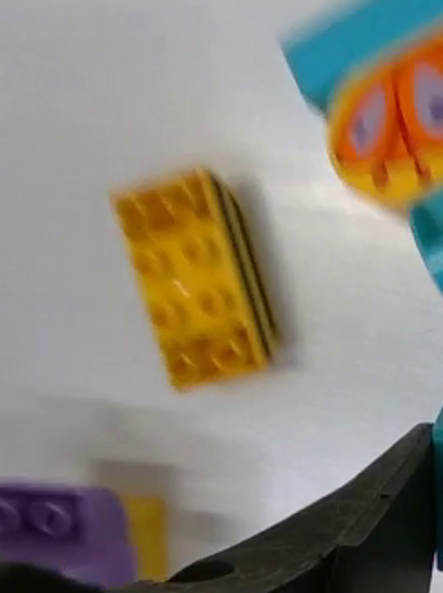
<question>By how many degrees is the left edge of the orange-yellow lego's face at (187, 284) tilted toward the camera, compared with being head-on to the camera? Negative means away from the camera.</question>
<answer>-29</answer>
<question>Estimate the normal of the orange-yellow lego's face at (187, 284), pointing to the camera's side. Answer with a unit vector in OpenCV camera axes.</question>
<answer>x=-0.45, y=0.04, z=-0.89</answer>
